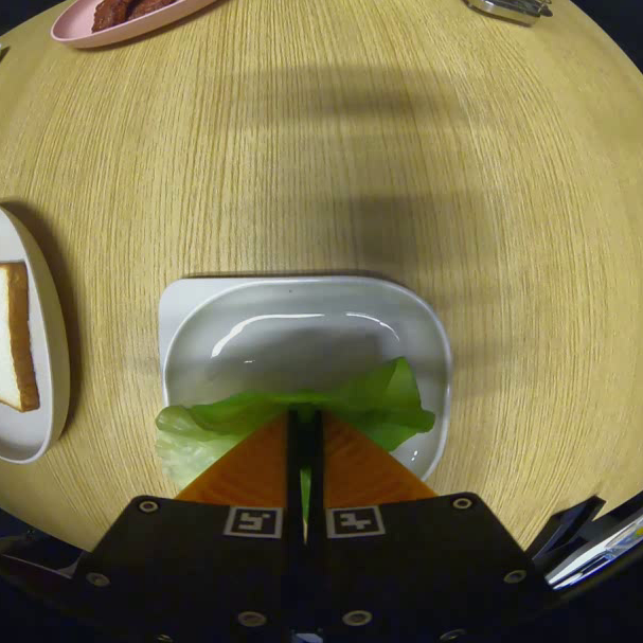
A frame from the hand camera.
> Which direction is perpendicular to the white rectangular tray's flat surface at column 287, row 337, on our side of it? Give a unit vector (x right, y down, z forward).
x=-0.02, y=0.03, z=-1.00
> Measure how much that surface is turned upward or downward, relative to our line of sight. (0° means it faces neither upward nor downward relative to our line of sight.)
4° down.
